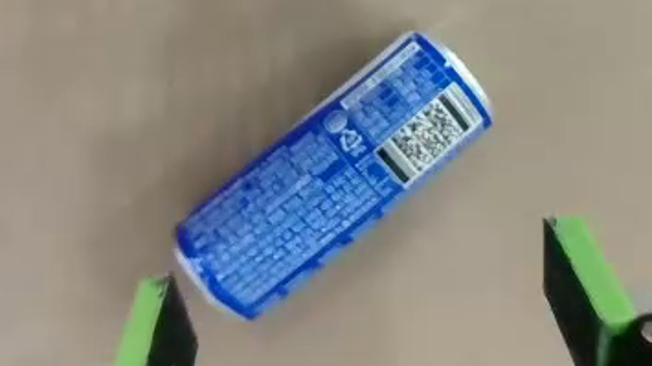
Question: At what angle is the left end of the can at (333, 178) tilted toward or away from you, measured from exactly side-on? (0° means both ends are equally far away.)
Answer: 3° away from me

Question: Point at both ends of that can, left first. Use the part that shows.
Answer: (199, 289) and (463, 64)

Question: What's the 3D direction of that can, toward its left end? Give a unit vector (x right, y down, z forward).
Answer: x=-0.76, y=0.65, z=0.07

